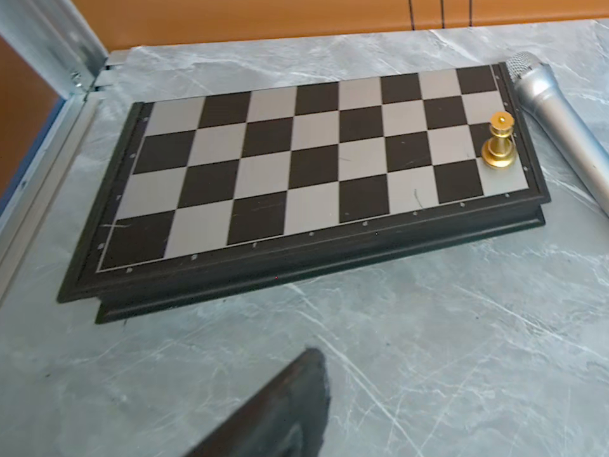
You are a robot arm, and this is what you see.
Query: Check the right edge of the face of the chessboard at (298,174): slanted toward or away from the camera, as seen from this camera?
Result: toward
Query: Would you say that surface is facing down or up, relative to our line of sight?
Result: up
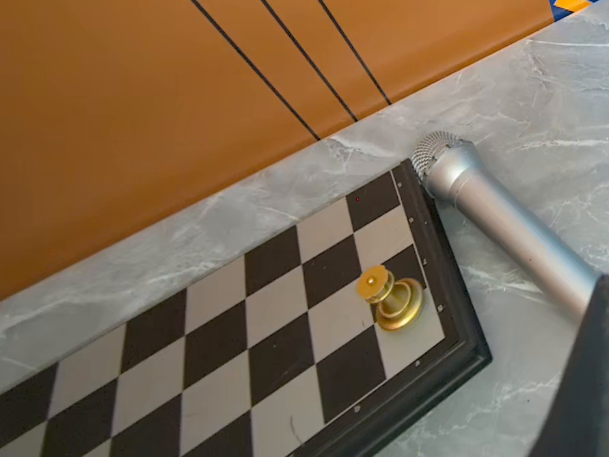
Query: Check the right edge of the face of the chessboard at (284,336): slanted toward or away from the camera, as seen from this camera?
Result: toward
